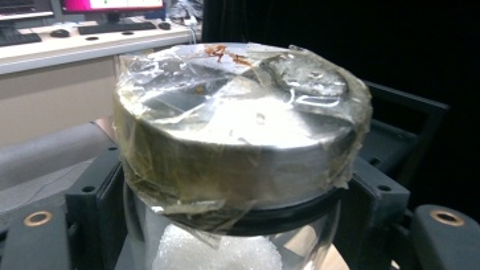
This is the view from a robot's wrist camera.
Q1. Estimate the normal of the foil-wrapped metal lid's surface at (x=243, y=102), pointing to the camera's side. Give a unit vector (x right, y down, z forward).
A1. x=0.11, y=-0.79, z=-0.60

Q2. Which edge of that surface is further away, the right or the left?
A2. Right.

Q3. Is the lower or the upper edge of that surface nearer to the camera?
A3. Lower.

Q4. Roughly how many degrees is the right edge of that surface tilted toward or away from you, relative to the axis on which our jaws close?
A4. 2 degrees away.

